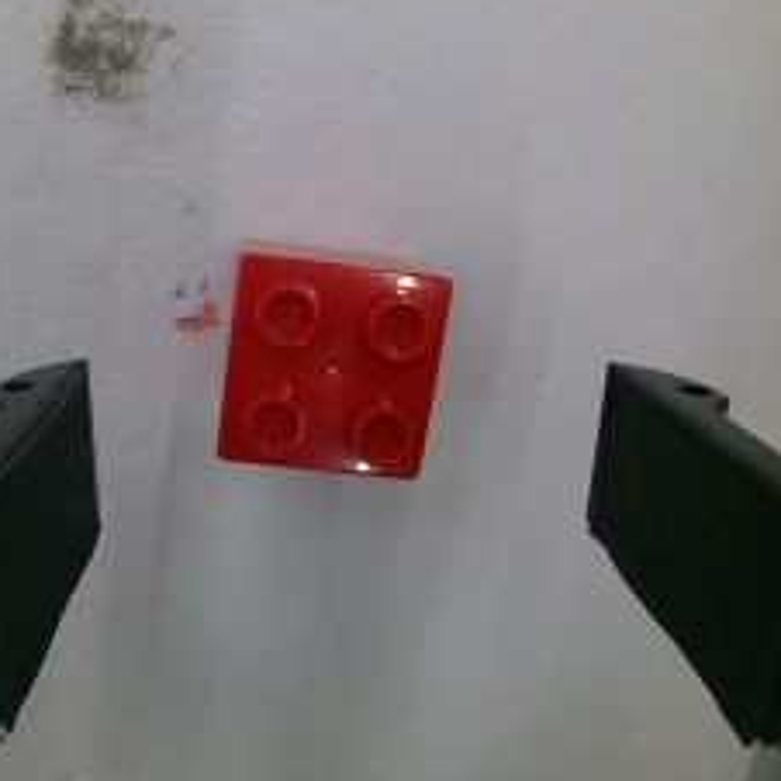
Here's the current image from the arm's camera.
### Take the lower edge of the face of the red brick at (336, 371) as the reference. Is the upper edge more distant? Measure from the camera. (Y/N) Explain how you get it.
Normal (right, down, forward): (0.17, 0.22, -0.96)
Result: N

